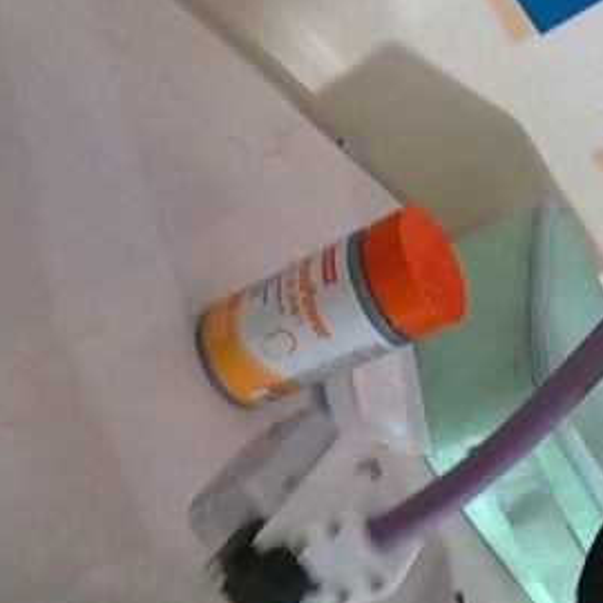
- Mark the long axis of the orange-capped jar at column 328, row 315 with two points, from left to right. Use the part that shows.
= column 206, row 371 and column 455, row 256
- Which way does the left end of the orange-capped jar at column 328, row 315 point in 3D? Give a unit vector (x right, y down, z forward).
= [-0.81, 0.38, 0.45]
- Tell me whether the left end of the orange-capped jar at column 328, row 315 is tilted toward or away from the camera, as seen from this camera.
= away
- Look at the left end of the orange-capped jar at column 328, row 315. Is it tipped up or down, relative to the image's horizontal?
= down
